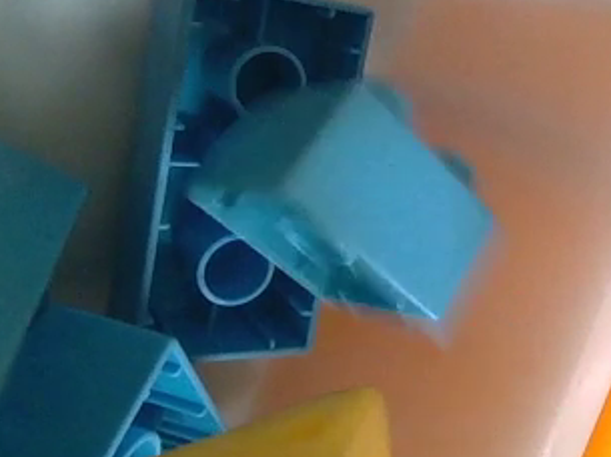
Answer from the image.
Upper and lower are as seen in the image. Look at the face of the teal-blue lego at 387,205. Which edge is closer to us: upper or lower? Lower.
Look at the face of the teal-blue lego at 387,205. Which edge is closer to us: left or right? Left.
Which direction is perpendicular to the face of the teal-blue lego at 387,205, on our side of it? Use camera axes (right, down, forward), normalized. [0.29, -0.15, -0.95]
